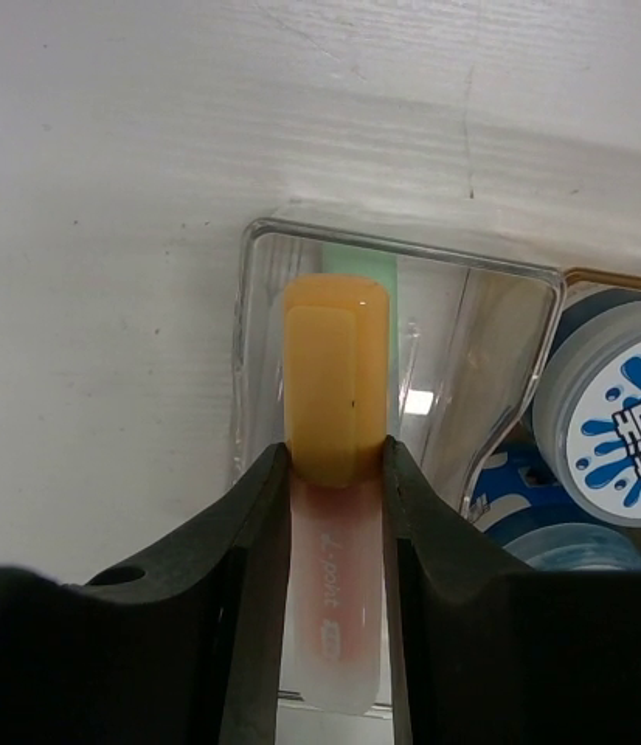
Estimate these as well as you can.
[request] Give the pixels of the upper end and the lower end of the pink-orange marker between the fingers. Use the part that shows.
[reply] <338, 275> and <335, 713>
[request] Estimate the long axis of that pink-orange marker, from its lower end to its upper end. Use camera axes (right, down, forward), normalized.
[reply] [-0.01, -0.90, -0.44]
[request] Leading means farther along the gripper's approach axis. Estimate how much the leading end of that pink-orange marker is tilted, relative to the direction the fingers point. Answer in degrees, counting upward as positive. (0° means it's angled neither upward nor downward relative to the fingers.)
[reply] 66
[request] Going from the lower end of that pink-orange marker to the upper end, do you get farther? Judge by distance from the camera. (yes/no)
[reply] No
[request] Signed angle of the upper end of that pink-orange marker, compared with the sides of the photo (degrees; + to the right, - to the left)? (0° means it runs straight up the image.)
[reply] 0
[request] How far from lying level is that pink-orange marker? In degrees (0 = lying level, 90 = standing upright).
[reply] 2°
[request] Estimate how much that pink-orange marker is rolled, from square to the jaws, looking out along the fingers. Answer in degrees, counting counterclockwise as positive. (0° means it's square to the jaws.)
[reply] -2
